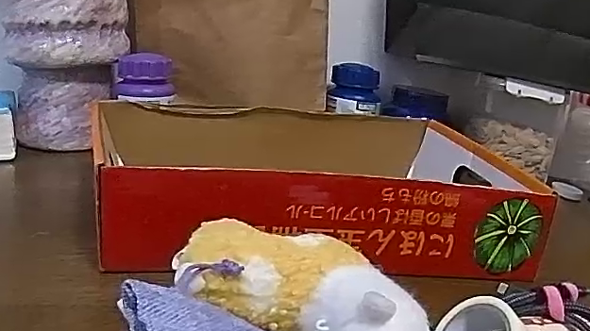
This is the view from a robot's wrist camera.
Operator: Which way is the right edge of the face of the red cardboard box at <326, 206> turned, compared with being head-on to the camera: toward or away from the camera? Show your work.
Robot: Normal (right, down, forward): [0.26, 0.33, -0.91]
Result: Away from the camera.
